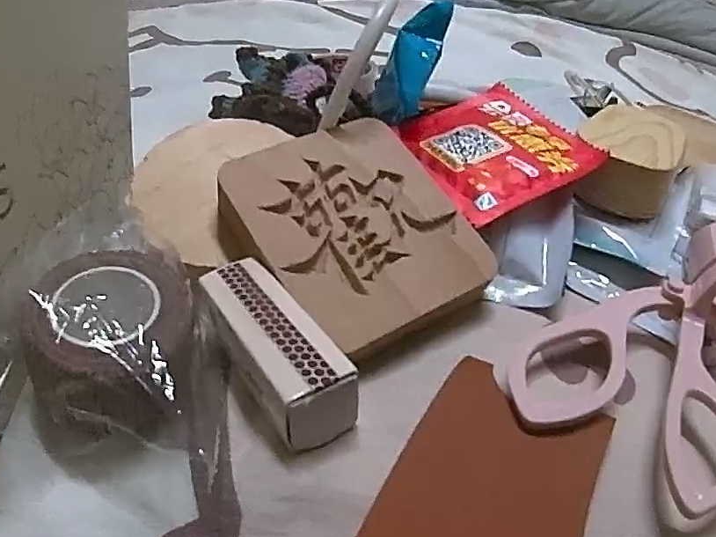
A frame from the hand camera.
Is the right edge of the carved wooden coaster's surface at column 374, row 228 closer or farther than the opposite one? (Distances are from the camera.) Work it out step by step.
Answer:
Normal (right, down, forward): x=0.17, y=-0.54, z=-0.83
Result: Farther.
